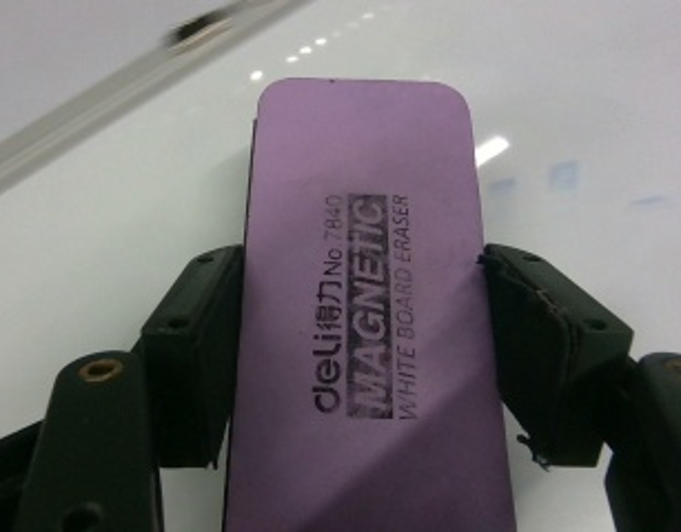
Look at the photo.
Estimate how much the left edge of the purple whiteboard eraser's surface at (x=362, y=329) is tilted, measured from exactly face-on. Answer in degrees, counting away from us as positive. -6
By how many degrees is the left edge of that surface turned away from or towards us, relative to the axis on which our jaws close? towards by 1°
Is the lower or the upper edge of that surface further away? upper
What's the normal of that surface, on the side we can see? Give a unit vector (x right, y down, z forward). (0.06, -0.36, -0.93)
